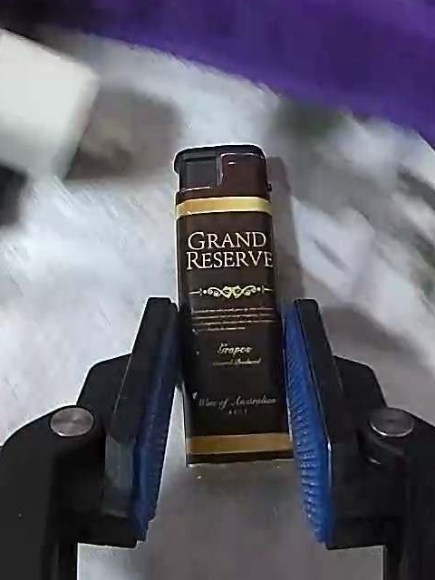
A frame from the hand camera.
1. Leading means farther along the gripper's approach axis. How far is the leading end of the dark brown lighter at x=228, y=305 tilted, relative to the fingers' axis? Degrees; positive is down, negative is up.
-45
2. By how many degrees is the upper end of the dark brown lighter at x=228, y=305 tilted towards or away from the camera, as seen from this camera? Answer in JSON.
{"direction": "away", "degrees": 18}
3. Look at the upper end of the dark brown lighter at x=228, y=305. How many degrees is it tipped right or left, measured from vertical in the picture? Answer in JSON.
{"direction": "left", "degrees": 7}
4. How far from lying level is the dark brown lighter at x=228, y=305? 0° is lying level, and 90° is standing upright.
1°
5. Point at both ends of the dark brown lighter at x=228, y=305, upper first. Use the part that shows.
x=210, y=145 and x=247, y=463
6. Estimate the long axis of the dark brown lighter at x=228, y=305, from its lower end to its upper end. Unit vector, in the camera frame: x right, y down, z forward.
(-0.10, -0.94, 0.31)
